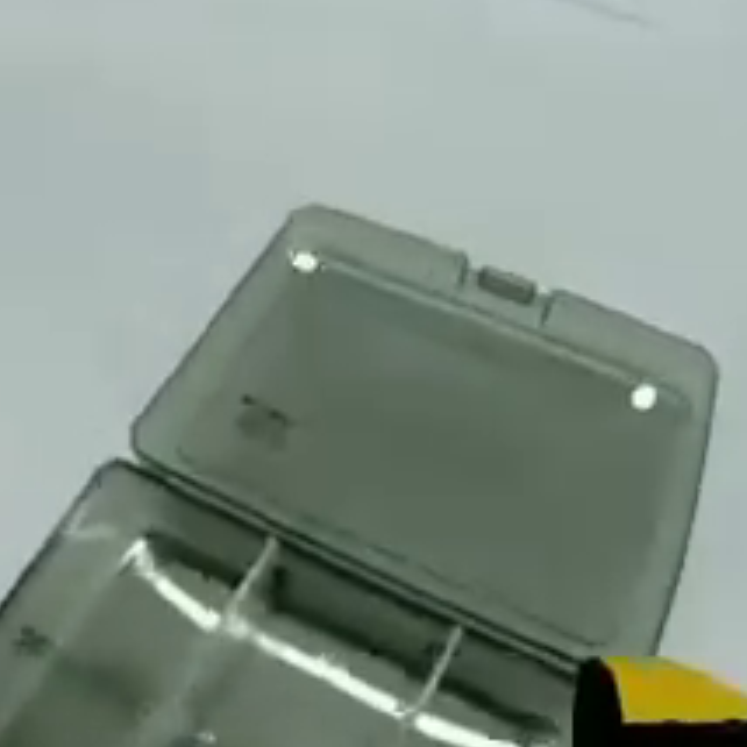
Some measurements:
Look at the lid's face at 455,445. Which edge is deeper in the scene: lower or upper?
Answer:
upper
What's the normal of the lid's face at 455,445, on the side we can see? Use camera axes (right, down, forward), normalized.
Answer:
[0.06, -0.54, -0.84]
